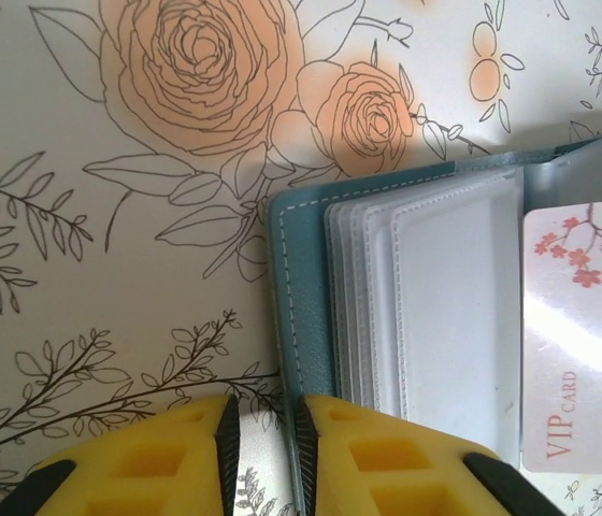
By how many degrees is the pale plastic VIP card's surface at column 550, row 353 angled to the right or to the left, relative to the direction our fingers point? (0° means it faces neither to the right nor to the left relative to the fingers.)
To the left by 6 degrees
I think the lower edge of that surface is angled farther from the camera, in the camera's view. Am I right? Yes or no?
Yes
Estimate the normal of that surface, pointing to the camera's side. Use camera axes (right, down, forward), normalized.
x=-0.03, y=0.32, z=-0.95
